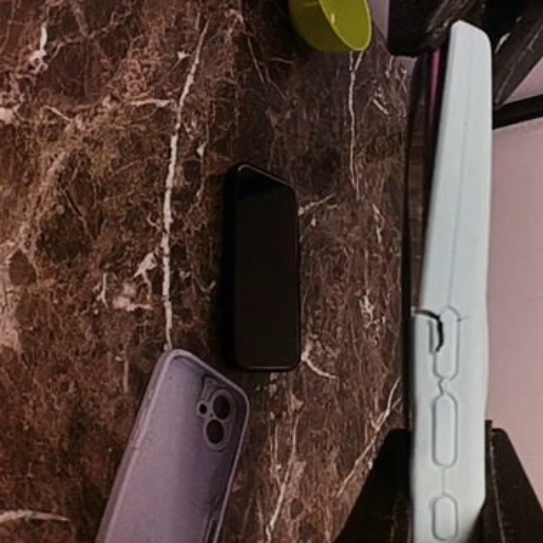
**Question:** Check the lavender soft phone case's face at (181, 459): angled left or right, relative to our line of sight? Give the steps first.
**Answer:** Normal (right, down, forward): x=0.76, y=-0.13, z=-0.63
Result: right

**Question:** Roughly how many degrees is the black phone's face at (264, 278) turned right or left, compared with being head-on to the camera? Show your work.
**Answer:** Normal (right, down, forward): x=0.73, y=-0.12, z=-0.68
Result: 46° right

